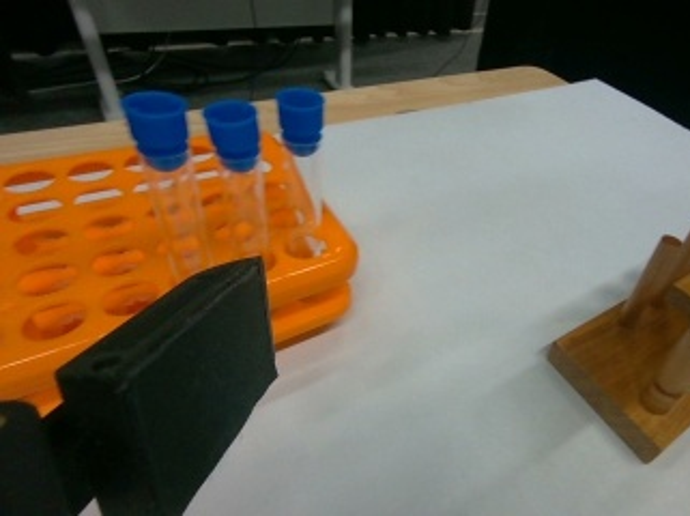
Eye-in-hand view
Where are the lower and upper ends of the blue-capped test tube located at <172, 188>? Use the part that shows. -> <192, 278> and <151, 91>
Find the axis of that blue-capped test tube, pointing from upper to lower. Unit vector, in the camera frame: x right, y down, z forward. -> [-0.09, 0.67, 0.74]
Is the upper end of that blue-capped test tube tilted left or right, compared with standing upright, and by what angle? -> 3° right
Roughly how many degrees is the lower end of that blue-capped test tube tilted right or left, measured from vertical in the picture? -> 12° right
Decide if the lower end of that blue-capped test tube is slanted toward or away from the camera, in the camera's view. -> away from the camera
